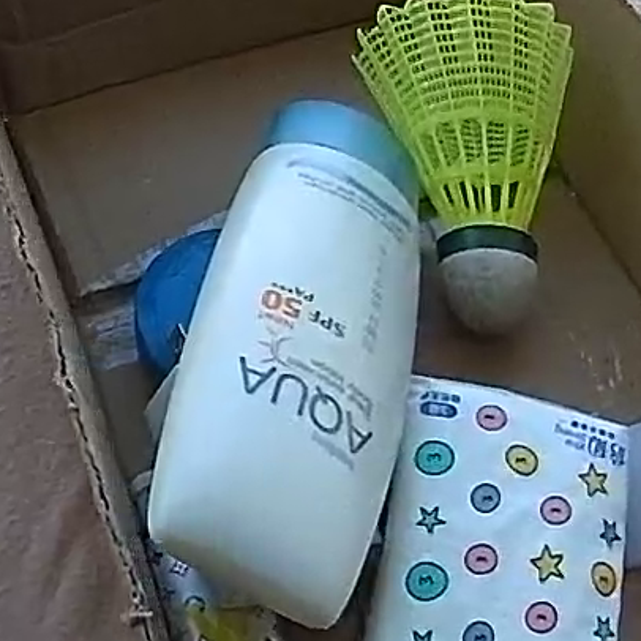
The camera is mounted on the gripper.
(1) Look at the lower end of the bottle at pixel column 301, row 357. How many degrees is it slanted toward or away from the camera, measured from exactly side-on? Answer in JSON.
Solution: {"direction": "toward", "degrees": 49}
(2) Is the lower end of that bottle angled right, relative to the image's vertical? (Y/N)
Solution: N
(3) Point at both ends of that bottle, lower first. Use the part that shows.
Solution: column 245, row 608 and column 334, row 103
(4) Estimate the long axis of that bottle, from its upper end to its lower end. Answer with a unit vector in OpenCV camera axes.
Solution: [-0.12, 0.67, -0.73]
